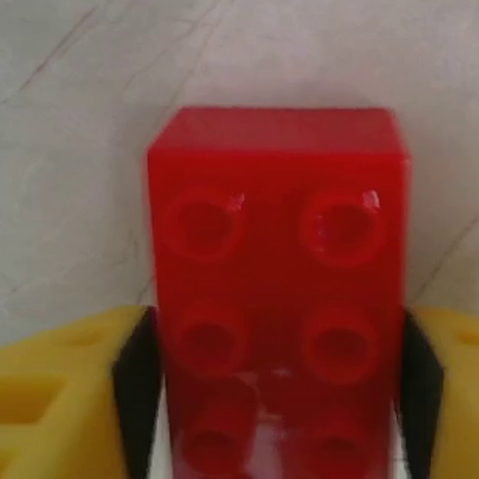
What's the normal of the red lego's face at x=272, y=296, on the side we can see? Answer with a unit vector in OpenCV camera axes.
(-0.08, 0.47, -0.88)

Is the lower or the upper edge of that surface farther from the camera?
lower

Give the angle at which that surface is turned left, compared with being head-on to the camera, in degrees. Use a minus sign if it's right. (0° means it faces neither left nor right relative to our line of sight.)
2

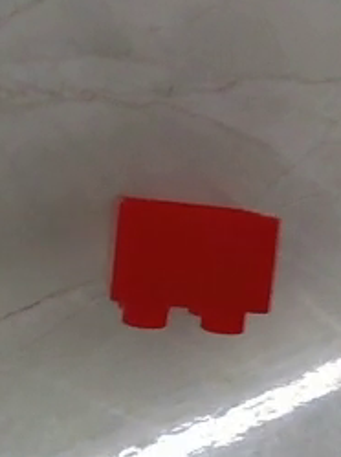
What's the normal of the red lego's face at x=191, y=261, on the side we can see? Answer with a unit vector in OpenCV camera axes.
(0.05, 0.15, -0.99)

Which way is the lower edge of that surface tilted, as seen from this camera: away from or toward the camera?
away

